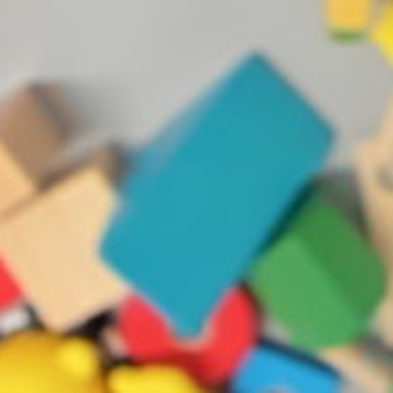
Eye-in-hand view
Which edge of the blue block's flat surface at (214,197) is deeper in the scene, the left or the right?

right

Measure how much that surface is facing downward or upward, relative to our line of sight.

up by 8 degrees

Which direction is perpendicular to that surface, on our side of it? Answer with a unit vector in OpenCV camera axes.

x=0.40, y=-0.12, z=-0.91

